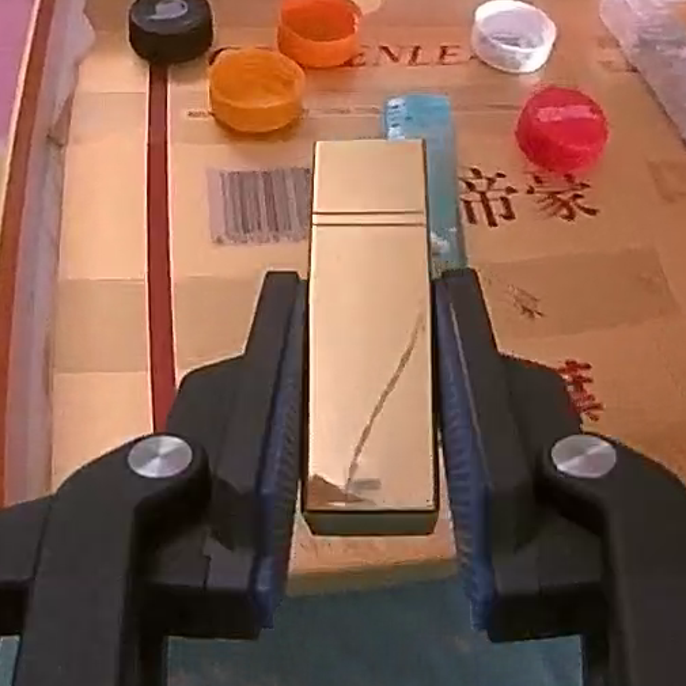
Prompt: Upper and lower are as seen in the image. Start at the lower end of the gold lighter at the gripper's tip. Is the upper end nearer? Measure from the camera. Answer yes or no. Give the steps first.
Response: Ends: upper (366, 139); lower (374, 534)
Axis, lower to upper (right, down, forward): x=0.00, y=-0.94, z=0.33
Result: no

